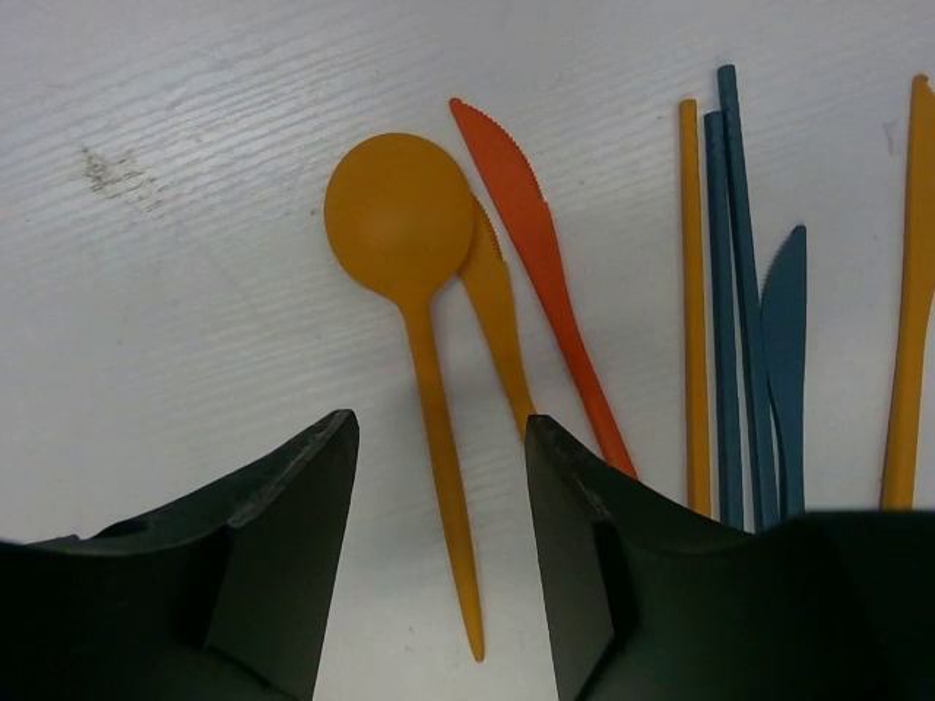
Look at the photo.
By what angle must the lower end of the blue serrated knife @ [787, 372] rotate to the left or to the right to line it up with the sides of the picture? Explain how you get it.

Ends: lower [791, 520]; upper [783, 227]
Result: turn it left by 2 deg

